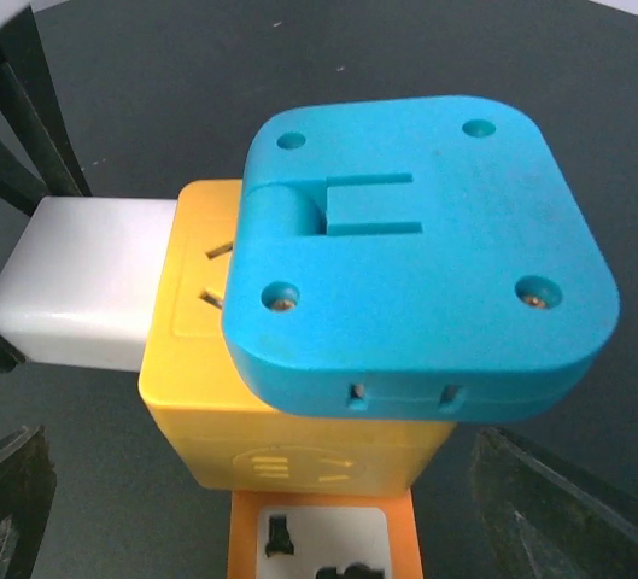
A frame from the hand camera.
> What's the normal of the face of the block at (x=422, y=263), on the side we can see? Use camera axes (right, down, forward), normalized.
x=-0.04, y=-0.60, z=-0.80
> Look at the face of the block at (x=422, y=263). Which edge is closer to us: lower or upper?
the lower edge
